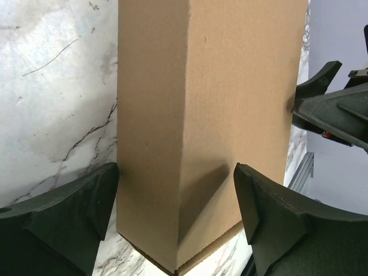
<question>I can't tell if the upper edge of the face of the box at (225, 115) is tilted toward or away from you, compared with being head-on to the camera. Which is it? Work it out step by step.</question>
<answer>Normal (right, down, forward): (0.75, 0.15, -0.64)
Result: toward me</answer>
